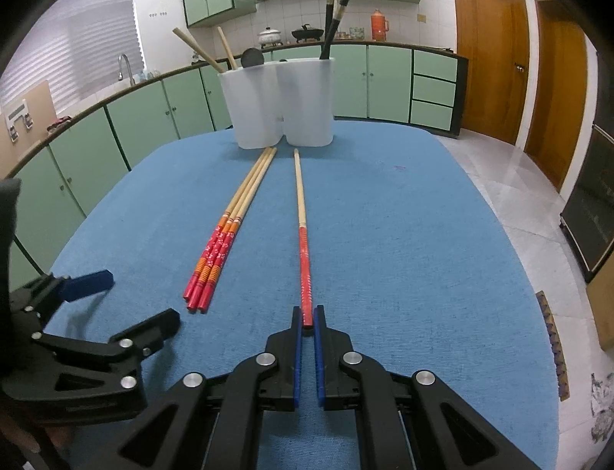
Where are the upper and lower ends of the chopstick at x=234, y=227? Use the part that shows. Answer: x=276, y=148 and x=200, y=310
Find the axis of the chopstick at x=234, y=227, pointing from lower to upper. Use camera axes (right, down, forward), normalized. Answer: [0.11, -0.69, 0.71]
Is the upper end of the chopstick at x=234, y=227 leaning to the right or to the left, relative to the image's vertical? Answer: right
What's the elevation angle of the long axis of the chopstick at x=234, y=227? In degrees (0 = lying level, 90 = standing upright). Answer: 0°
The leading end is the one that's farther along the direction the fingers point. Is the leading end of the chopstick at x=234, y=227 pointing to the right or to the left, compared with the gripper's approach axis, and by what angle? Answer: 8° right
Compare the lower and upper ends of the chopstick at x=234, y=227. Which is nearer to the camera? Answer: lower
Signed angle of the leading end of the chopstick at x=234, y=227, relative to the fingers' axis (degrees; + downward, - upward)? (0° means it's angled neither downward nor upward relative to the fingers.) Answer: -34
